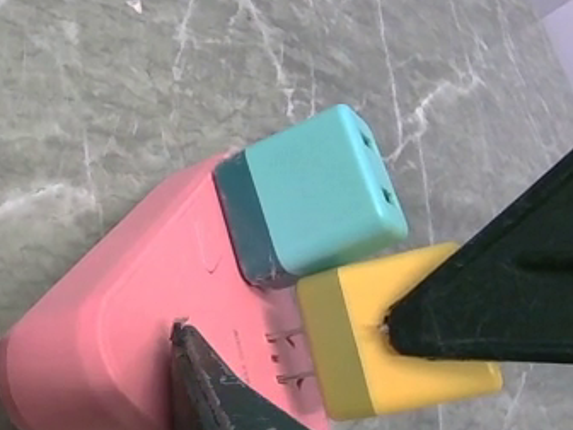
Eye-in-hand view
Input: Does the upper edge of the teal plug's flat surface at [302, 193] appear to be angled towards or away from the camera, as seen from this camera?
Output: Away
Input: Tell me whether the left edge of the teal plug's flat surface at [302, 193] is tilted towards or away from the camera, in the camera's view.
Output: Away
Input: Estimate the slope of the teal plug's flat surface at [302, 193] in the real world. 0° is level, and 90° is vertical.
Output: 63 degrees
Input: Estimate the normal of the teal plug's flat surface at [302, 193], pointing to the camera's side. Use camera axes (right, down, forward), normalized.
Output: (-0.22, -0.25, -0.94)
